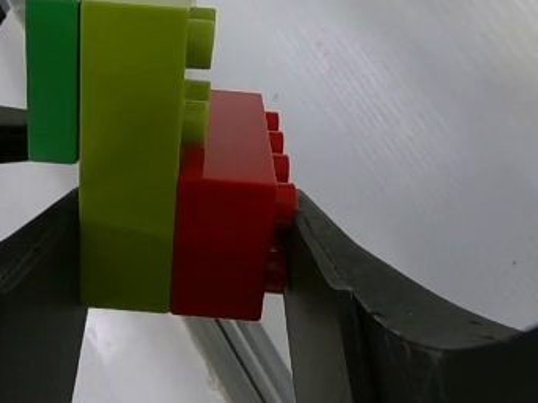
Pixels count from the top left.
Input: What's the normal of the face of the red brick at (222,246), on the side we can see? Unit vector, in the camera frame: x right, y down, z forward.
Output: x=0.08, y=0.41, z=-0.91
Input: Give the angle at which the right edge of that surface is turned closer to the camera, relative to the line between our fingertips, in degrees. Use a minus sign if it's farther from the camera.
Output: 0
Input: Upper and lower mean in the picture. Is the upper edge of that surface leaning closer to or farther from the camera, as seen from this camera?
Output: closer
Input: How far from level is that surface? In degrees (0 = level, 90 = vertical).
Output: 41 degrees
